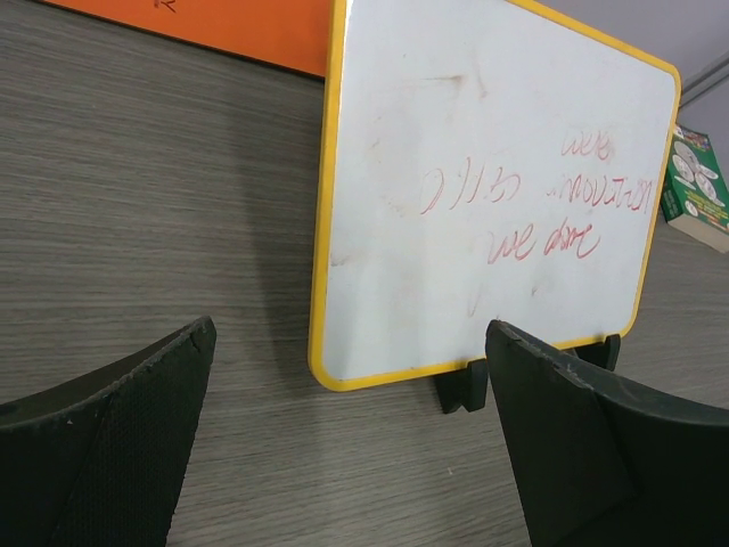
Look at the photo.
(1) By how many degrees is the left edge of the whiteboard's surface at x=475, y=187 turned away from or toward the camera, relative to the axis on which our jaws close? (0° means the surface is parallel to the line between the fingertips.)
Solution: Toward by 31 degrees
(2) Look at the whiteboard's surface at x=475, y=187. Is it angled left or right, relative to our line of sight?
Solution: Right
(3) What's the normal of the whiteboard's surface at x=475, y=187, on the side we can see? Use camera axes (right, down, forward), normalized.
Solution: (0.52, 0.19, -0.83)
